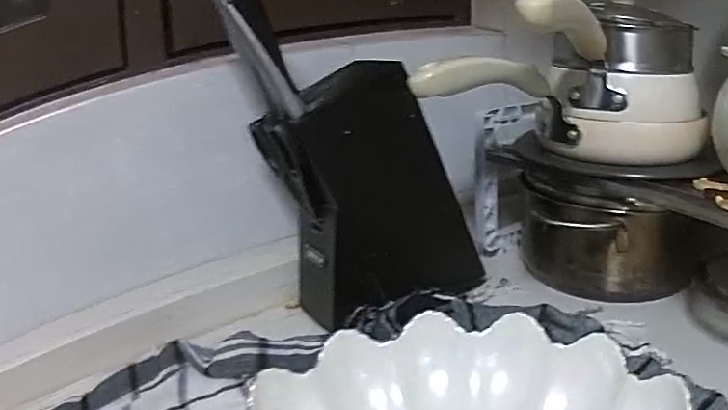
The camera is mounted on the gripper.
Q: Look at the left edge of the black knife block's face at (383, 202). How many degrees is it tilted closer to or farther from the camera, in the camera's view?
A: 28° closer to the camera.
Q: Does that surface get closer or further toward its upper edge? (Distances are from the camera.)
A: Closer.
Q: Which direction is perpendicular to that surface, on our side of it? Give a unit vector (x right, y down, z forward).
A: x=0.44, y=0.21, z=-0.87
